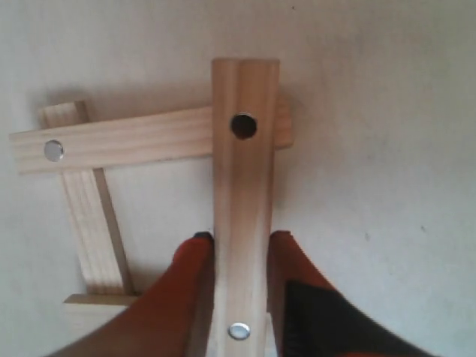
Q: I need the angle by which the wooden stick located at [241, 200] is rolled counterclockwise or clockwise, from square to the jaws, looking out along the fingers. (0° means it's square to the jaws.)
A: 0°
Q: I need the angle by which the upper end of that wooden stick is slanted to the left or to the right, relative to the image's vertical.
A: 0°
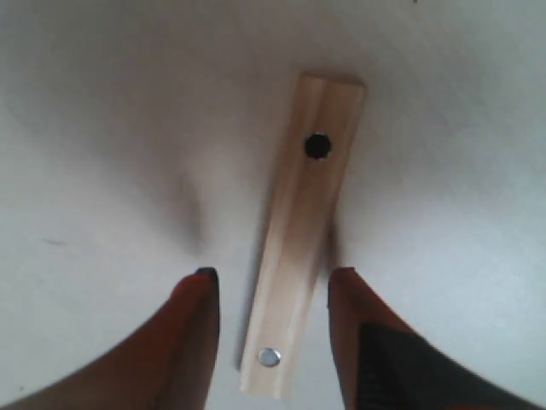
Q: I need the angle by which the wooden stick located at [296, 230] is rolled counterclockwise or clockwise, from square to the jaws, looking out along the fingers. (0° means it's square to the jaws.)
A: CW by 10°
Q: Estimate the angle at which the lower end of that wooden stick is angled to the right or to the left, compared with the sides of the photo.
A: left by 12°
